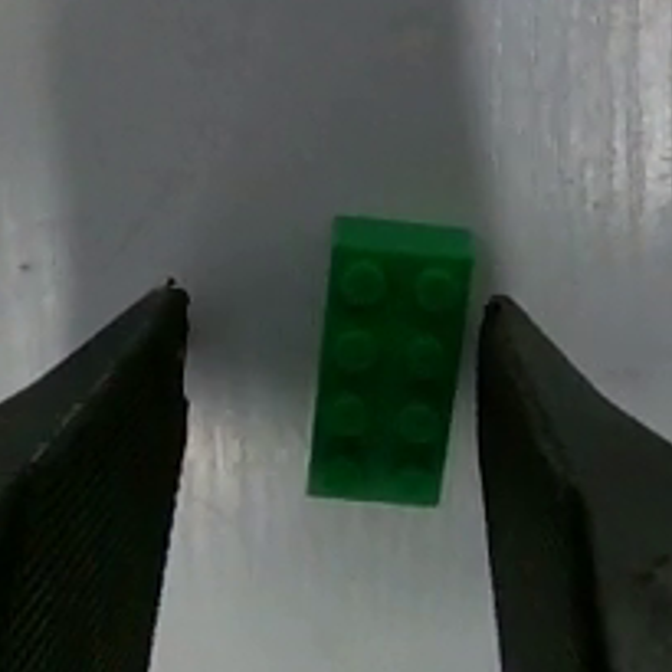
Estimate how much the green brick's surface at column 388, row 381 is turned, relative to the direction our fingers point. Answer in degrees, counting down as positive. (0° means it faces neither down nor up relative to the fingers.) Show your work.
Normal (right, down, forward): x=-0.05, y=0.35, z=-0.94
Fingers: x=0.03, y=-0.85, z=0.53
Result: -37

